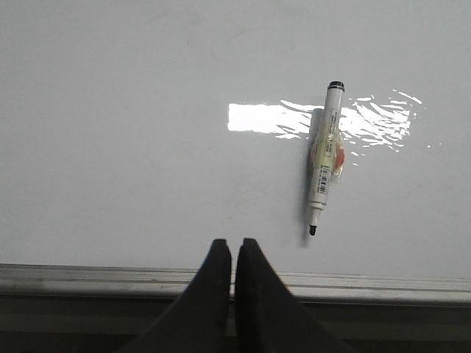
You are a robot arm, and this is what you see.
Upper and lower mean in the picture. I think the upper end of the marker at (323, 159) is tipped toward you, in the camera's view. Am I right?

Nope.

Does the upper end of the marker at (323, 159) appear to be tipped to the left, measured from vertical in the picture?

Nope.

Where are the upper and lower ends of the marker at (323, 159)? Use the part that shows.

(335, 81) and (312, 235)

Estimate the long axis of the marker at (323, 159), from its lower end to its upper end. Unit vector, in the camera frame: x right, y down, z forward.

[0.21, -0.95, 0.22]

